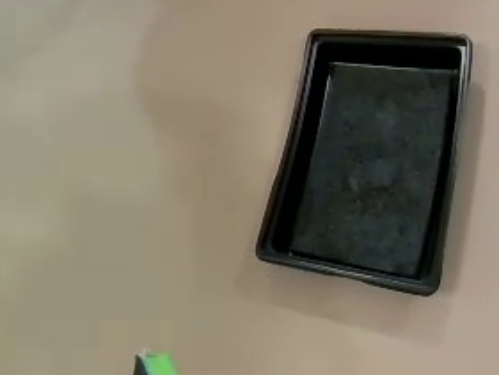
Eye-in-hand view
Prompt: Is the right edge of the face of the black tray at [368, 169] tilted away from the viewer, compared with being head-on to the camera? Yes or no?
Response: no

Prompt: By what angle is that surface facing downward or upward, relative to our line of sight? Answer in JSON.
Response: {"direction": "up", "degrees": 25}

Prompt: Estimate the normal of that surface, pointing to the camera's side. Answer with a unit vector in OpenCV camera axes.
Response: x=-0.35, y=-0.40, z=-0.85

